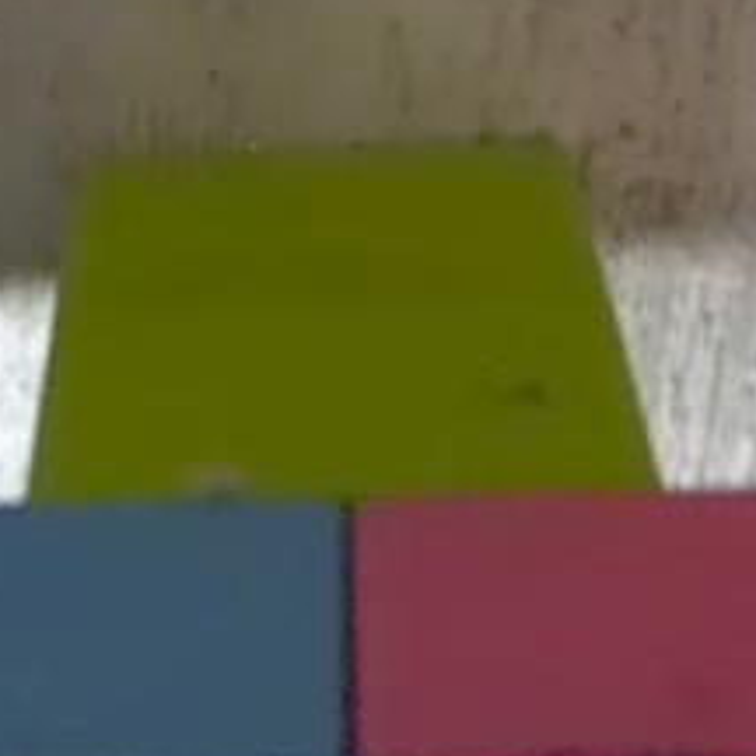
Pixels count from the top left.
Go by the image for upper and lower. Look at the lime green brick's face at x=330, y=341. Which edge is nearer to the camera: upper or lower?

lower

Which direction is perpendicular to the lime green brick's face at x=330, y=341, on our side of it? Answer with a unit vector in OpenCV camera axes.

[-0.01, -0.83, -0.56]

